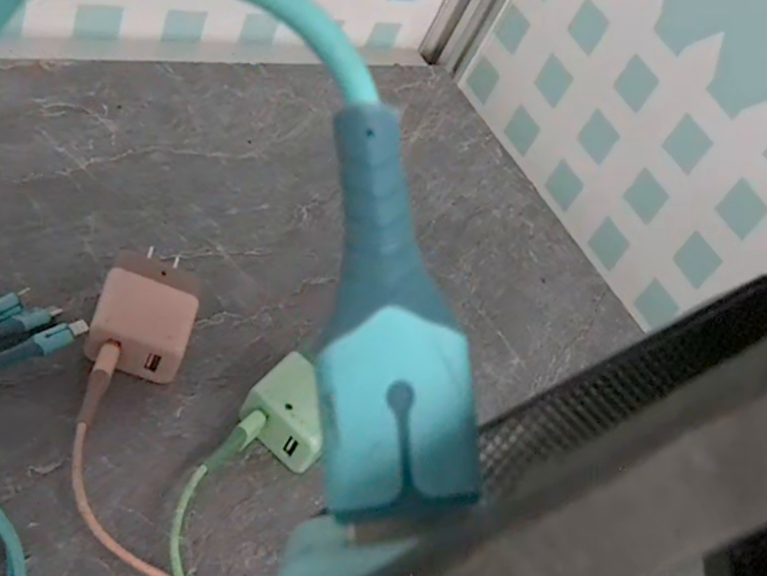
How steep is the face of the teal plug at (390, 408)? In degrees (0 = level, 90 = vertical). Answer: 45°.
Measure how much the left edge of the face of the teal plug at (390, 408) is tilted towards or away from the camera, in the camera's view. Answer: 2° away from the camera.
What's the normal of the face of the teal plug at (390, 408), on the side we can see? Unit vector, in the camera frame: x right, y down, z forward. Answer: [-0.04, -0.15, -0.99]
